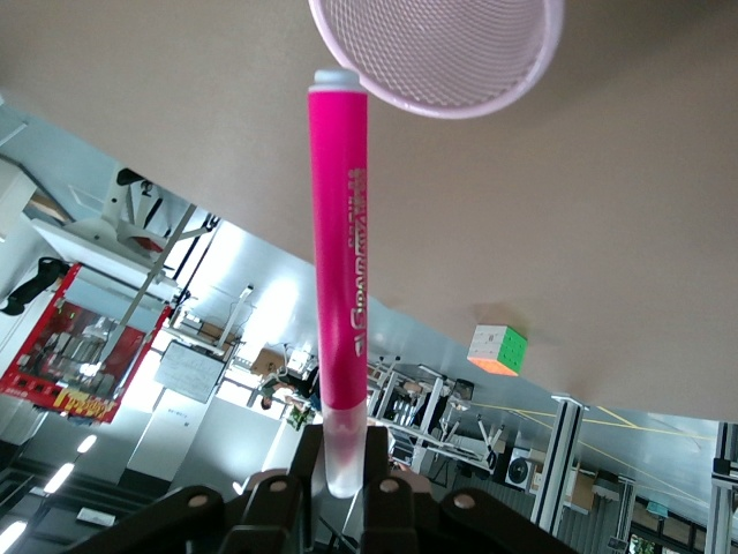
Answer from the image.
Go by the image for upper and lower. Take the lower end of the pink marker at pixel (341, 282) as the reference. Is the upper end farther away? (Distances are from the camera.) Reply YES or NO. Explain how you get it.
Ends: upper (336, 68); lower (347, 496)
Axis, lower to upper (right, down, forward): x=0.00, y=-0.91, z=-0.41
Result: NO
